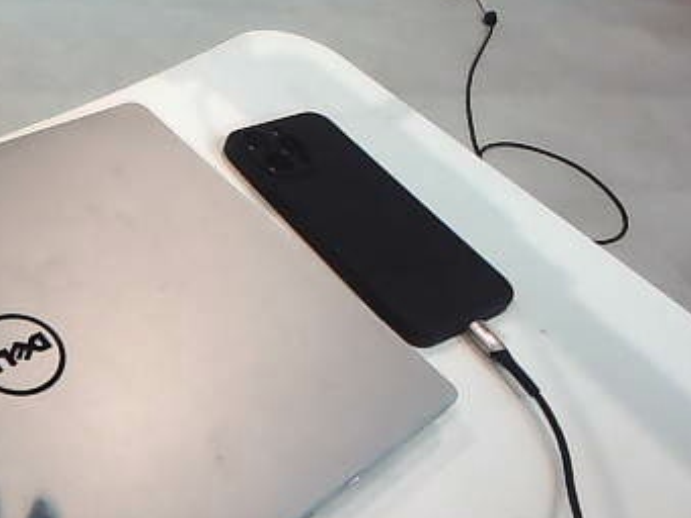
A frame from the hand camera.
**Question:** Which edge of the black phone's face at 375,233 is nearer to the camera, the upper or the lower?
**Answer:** lower

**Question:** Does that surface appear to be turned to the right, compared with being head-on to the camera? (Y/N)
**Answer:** Y

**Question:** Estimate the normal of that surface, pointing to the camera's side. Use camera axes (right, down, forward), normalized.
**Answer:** (0.36, -0.68, -0.64)

